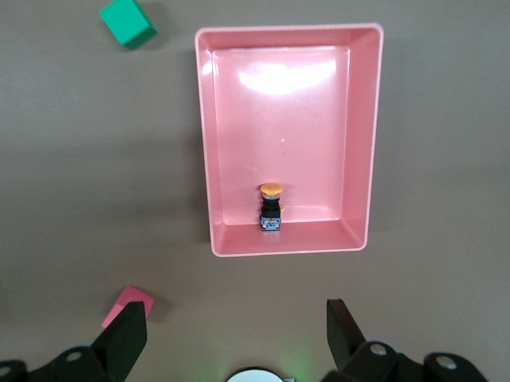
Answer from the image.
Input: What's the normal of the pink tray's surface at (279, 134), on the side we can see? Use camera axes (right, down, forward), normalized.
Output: [0.01, 0.31, -0.95]
